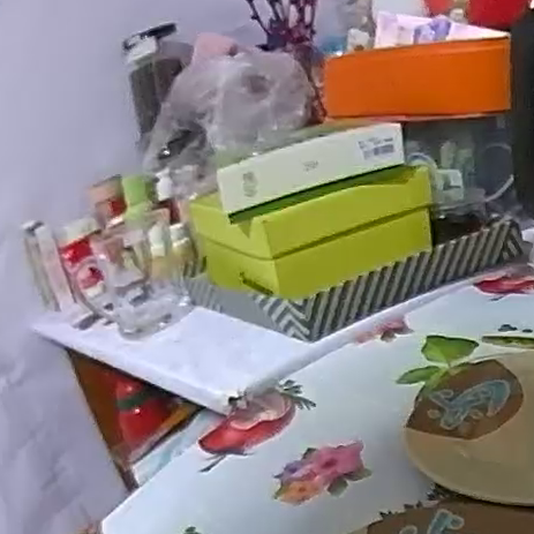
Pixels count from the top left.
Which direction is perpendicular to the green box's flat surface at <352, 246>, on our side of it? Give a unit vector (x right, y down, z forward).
(0.29, 0.15, -0.94)
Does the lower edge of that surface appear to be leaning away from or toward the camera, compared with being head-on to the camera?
Away
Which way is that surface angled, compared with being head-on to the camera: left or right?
Right
